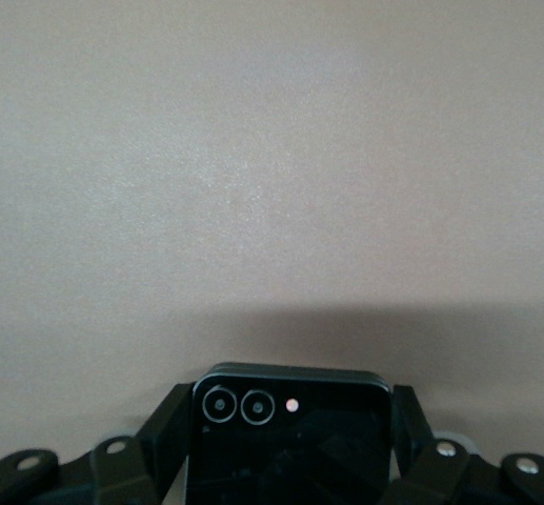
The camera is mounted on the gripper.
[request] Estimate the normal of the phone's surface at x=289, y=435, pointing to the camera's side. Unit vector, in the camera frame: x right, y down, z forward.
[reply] (-0.08, -0.07, -0.99)
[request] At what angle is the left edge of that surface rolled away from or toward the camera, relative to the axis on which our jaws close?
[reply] 2 degrees toward
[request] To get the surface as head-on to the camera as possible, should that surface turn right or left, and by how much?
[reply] turn it 2 degrees right
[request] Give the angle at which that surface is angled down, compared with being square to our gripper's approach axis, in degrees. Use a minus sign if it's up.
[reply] -11
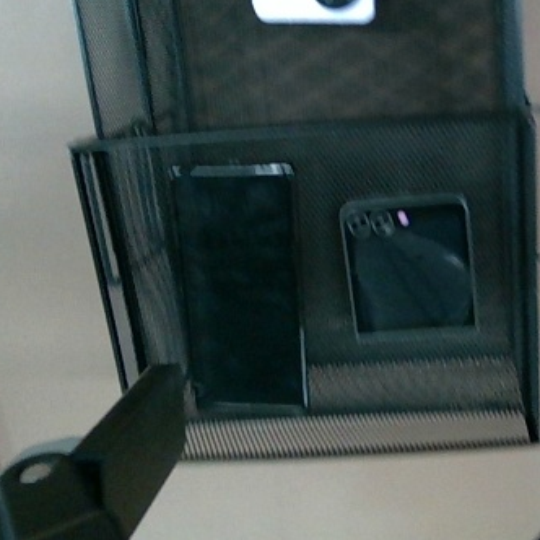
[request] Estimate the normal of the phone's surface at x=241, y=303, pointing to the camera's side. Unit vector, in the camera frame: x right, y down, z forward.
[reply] (-0.30, 0.32, -0.90)
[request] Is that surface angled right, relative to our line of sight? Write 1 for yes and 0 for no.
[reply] 0
